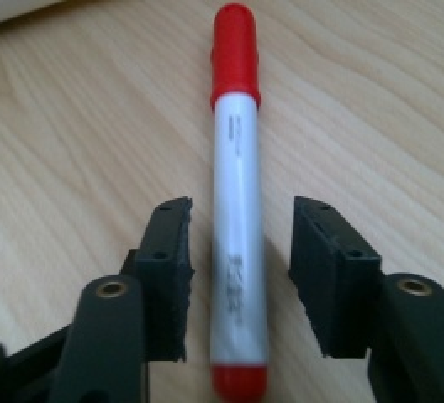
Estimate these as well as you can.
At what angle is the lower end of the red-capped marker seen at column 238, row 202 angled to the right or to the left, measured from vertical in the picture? 1° right.
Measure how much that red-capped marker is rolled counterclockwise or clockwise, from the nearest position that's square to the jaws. 0°.
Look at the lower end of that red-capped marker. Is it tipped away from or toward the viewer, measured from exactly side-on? Toward.
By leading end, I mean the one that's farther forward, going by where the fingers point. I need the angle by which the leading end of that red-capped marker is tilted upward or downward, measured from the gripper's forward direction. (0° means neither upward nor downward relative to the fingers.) 52° up.
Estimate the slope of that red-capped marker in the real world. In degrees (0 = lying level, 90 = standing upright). 3°.
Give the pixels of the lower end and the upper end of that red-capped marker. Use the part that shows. column 243, row 402 and column 233, row 3
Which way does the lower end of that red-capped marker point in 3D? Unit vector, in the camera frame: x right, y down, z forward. [0.01, 0.94, -0.35]
